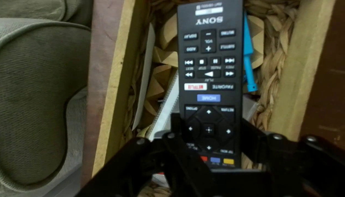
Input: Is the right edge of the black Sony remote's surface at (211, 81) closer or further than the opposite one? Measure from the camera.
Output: closer
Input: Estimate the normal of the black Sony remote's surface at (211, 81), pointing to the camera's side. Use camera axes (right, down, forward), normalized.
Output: x=-0.37, y=0.13, z=-0.92
